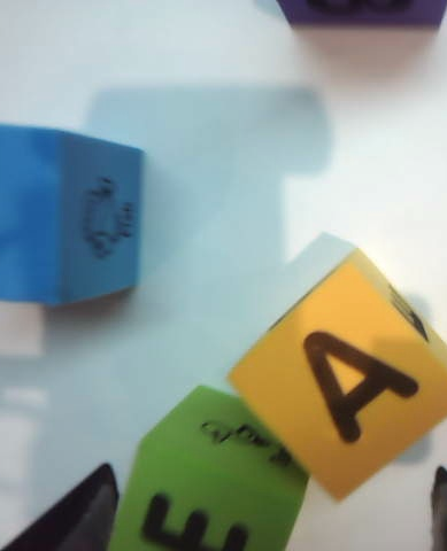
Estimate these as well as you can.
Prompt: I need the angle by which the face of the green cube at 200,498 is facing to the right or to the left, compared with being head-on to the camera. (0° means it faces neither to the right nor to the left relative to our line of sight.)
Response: To the left by 21 degrees.

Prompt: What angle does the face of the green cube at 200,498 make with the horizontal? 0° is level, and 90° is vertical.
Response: 5 degrees.

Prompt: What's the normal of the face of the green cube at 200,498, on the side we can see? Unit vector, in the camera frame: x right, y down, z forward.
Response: [-0.31, 0.07, -0.95]

